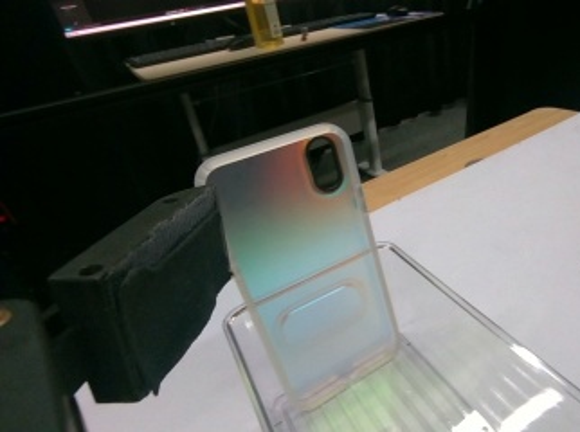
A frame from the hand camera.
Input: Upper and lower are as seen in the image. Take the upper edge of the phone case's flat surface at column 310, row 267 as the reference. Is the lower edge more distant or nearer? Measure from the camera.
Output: more distant
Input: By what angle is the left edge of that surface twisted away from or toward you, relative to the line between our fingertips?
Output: 31 degrees toward
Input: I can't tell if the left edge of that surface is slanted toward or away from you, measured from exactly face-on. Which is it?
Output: toward
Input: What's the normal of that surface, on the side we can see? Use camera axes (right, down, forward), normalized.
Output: [0.32, 0.25, -0.91]
